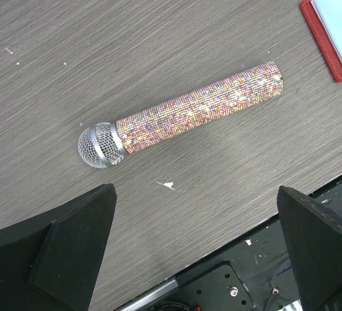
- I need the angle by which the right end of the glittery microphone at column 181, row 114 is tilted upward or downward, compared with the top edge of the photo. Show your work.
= Ends: right column 281, row 74; left column 80, row 155
Result: upward by 22°
